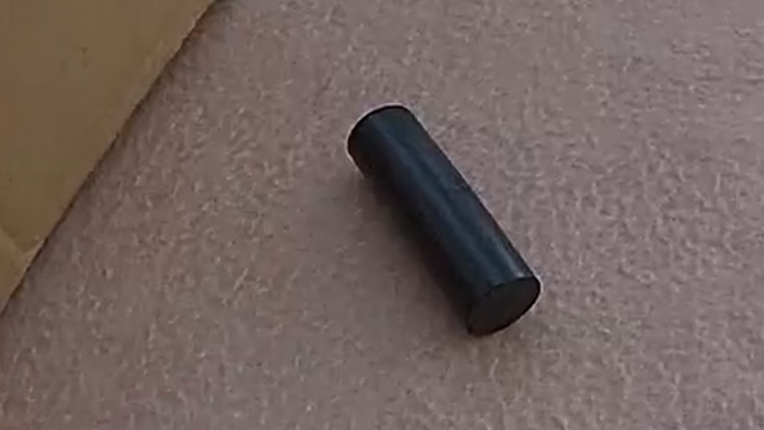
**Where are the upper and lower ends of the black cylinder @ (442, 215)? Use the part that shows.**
(367, 113) and (516, 319)

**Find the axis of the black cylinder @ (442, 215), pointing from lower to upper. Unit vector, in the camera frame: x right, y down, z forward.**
x=-0.45, y=-0.68, z=0.58

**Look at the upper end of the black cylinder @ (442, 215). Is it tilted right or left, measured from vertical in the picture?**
left

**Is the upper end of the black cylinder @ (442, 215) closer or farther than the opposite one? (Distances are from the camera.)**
farther

